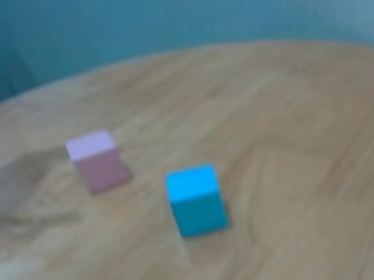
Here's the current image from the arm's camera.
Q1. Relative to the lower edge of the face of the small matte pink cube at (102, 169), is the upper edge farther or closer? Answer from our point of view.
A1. Closer

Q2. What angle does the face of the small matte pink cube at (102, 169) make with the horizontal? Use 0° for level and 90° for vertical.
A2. 89°

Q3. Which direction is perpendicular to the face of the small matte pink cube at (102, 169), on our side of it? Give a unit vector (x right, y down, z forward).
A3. (0.33, 0.42, -0.85)

